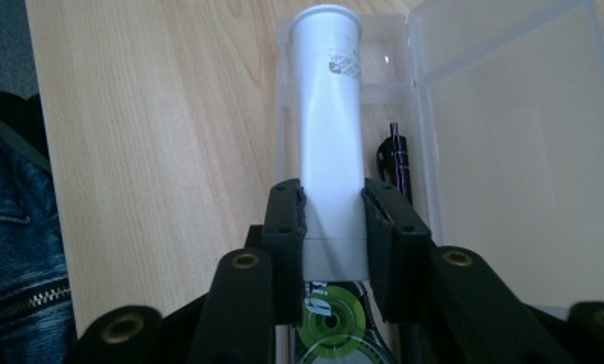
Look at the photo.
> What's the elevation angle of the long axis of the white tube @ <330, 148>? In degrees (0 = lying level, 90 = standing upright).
11°
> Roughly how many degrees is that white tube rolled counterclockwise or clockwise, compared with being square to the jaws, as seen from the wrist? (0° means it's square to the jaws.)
4° CCW
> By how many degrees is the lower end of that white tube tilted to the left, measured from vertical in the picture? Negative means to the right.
-3
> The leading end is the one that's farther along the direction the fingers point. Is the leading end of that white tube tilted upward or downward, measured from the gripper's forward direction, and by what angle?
70° up
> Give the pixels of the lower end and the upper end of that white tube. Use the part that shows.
<338, 280> and <321, 5>
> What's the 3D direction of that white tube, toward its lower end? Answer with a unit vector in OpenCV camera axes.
[0.06, 1.00, -0.03]
